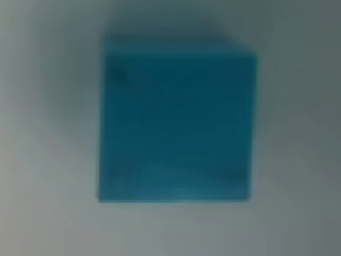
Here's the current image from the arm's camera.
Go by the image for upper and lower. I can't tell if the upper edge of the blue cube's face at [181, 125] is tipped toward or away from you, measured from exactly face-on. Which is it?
Toward me.
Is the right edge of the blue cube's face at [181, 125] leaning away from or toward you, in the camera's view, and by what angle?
7 degrees away from me.
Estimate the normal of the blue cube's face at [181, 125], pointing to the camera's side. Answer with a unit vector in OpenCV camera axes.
[0.11, 0.19, -0.98]
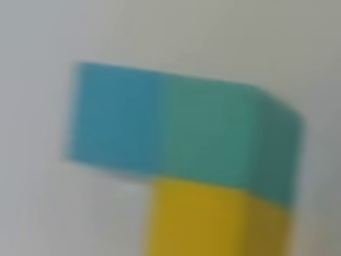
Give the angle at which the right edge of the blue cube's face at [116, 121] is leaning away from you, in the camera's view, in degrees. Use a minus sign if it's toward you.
-37
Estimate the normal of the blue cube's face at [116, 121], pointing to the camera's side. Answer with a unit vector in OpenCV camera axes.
[-0.55, -0.13, -0.83]
